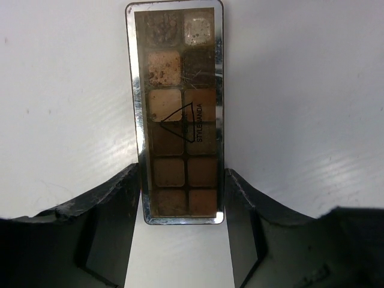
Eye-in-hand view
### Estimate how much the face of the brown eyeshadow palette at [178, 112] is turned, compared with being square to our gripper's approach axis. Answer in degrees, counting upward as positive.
38

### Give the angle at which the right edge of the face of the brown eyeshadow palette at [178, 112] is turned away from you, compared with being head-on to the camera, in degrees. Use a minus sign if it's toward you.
-5

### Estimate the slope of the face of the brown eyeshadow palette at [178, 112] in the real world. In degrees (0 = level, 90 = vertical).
4°

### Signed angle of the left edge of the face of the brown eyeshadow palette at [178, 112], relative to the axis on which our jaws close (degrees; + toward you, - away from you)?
-2

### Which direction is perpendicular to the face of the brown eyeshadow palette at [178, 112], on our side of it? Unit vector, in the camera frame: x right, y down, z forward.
x=-0.04, y=0.22, z=-0.98

